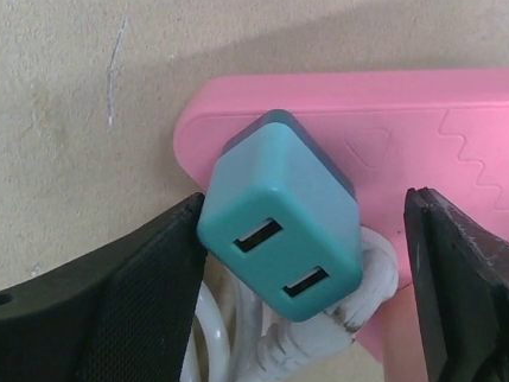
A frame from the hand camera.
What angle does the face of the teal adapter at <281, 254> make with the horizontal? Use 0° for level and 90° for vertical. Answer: 34 degrees.
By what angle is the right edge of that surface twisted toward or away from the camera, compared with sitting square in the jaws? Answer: 4 degrees away.
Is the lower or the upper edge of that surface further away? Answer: Lower.
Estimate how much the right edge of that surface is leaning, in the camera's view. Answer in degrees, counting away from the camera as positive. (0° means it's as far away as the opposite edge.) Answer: -2
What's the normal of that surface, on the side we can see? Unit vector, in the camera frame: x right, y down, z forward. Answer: [-0.07, 0.59, -0.81]
